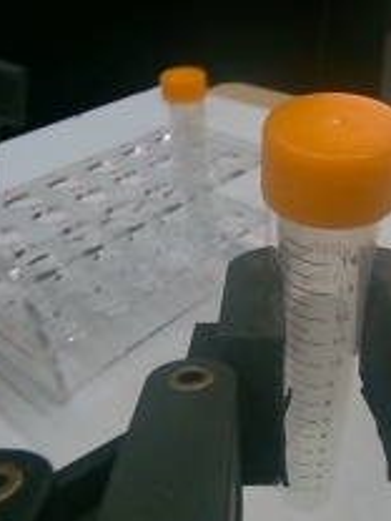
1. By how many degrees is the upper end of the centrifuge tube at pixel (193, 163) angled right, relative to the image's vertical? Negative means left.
-7
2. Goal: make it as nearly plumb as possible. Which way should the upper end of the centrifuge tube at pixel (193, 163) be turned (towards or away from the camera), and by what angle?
turn it 2 deg towards the camera
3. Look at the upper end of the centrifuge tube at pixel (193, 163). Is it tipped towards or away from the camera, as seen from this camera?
towards
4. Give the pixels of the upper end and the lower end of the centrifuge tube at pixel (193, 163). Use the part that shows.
(181, 68) and (205, 252)
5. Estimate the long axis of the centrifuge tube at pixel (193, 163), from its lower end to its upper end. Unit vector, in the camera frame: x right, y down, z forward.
(-0.12, -0.84, -0.52)
